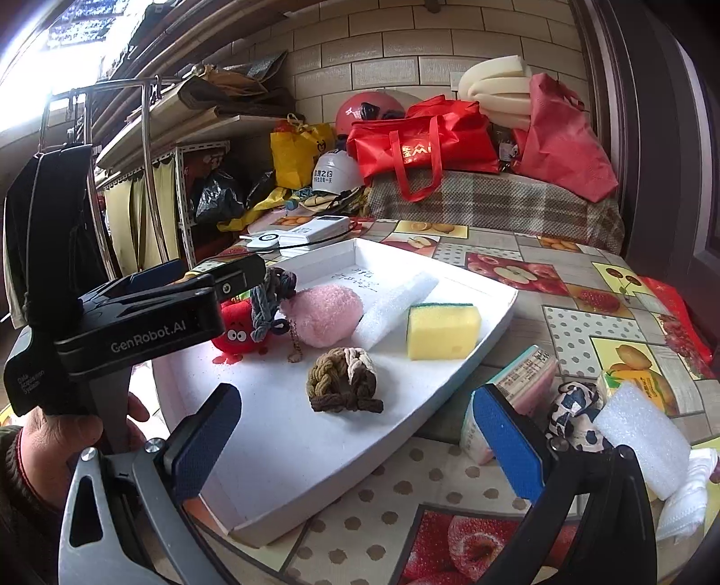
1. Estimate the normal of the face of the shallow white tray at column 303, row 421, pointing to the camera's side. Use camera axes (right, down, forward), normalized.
[-0.05, -0.88, -0.48]
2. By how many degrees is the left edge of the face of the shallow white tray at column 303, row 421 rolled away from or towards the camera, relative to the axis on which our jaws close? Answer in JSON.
{"direction": "away", "degrees": 3}
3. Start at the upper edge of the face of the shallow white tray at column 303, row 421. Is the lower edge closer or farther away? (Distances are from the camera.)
Closer.
